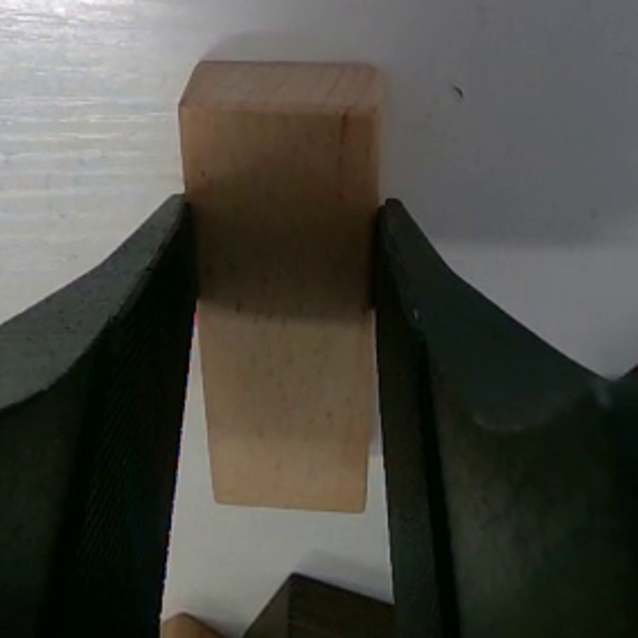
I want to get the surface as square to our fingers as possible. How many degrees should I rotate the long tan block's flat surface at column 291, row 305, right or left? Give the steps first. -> Normal (right, down, forward): (-0.08, 0.67, -0.74)
Fingers: (0.01, -0.90, 0.43)
Result: turn it 4 degrees right
